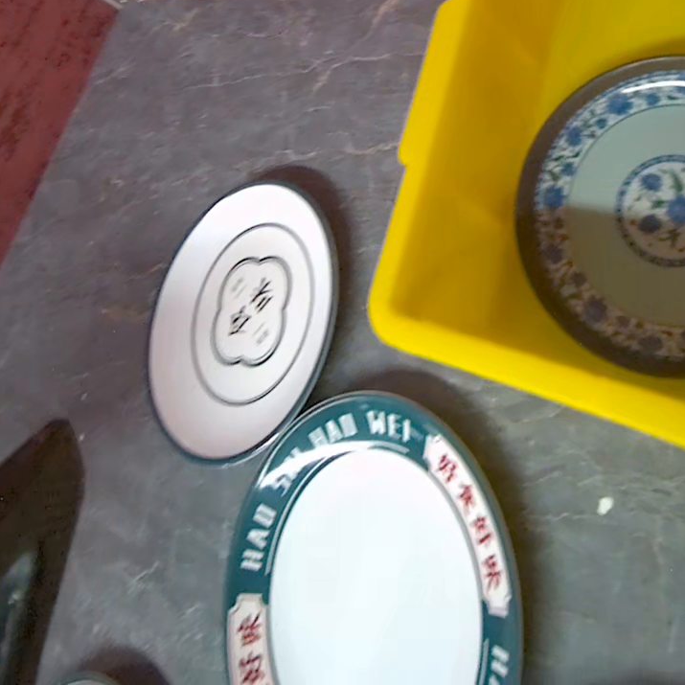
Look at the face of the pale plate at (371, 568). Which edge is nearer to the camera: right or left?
the right edge
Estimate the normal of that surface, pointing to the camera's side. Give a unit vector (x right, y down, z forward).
x=-0.60, y=-0.16, z=-0.78
